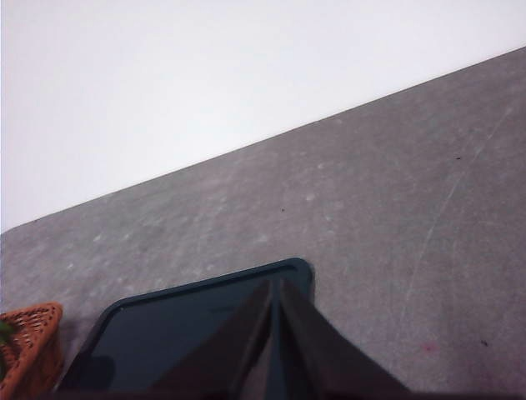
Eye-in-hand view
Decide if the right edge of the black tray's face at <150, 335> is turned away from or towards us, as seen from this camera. Towards
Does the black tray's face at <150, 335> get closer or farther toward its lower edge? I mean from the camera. Closer
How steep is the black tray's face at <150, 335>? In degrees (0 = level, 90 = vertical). 1°
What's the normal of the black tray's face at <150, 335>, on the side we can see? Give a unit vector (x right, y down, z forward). [-0.40, -0.80, -0.45]
